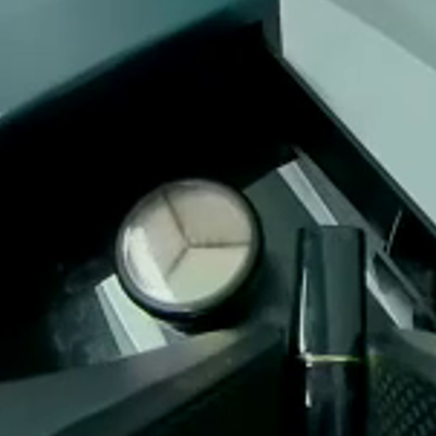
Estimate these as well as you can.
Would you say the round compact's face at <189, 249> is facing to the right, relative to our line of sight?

no

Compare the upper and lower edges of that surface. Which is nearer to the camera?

lower

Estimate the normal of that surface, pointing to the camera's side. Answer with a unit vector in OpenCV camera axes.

[-0.20, -0.44, -0.88]

